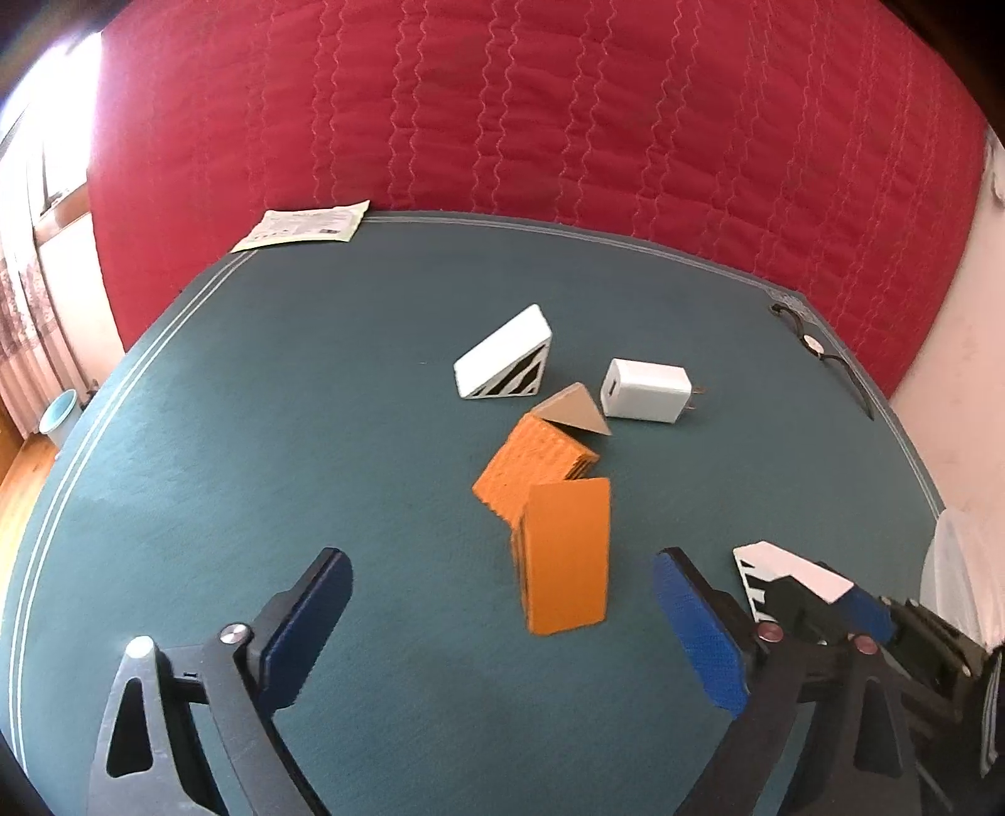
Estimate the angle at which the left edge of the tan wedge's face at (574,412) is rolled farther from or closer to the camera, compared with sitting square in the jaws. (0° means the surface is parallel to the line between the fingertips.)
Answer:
Farther from the camera by 5 degrees
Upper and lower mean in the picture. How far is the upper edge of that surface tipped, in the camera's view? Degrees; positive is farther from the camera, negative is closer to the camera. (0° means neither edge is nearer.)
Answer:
-4
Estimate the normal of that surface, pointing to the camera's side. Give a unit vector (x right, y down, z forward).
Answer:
(-0.07, 0.06, -1.00)
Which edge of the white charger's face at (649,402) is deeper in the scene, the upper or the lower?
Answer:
The lower edge
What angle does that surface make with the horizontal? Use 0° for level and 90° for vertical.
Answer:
90 degrees
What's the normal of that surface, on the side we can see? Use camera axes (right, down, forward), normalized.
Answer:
(-0.03, 0.71, -0.70)
